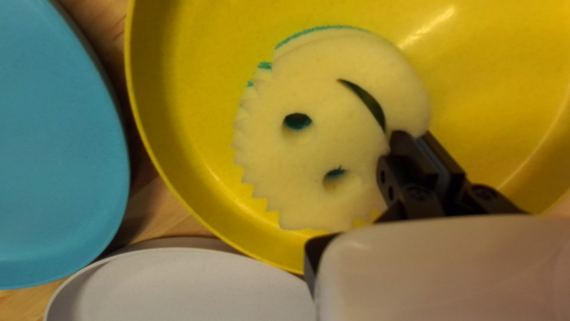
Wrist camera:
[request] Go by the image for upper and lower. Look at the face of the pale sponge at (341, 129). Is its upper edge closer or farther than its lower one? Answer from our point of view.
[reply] Closer
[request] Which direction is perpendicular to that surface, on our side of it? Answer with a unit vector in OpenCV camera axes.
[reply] x=-0.05, y=0.45, z=-0.89
